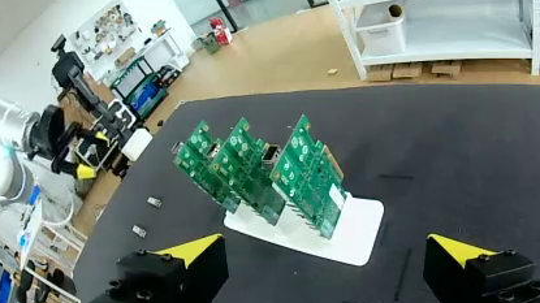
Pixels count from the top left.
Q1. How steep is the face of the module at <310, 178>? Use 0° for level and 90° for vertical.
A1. 89°

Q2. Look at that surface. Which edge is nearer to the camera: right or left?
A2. the left edge

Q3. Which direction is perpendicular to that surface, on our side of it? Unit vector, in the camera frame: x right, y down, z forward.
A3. (0.73, 0.08, -0.68)

